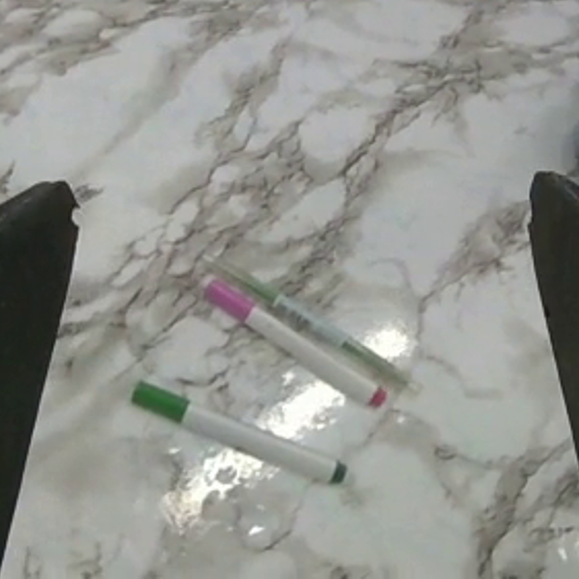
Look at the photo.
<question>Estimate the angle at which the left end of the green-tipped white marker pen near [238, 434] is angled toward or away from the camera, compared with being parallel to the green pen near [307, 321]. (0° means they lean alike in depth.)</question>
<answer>toward the camera by 3 degrees</answer>
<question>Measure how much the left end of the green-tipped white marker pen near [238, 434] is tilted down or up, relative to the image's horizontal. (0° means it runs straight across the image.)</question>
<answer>up by 22 degrees</answer>
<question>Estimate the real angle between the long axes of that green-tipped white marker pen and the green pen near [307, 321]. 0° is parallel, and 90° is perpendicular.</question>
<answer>10 degrees</answer>
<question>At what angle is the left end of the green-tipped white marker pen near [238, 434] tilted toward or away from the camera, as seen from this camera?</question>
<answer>toward the camera by 1 degree</answer>
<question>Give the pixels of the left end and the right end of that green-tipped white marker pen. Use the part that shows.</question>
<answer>[133, 391] and [344, 478]</answer>
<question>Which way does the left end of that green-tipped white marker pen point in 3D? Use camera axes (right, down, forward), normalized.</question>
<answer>(-0.93, -0.37, -0.02)</answer>
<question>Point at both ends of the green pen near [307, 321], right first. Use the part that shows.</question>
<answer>[408, 382] and [209, 260]</answer>
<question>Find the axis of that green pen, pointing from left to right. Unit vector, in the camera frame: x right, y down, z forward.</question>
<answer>(0.86, 0.51, -0.06)</answer>
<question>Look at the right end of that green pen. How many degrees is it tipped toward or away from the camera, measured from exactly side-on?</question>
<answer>toward the camera by 1 degree</answer>
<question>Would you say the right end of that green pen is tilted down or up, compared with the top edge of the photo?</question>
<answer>down</answer>
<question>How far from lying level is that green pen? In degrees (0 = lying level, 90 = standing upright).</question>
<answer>0 degrees</answer>
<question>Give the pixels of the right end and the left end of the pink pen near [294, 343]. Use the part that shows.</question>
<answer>[383, 404] and [207, 285]</answer>
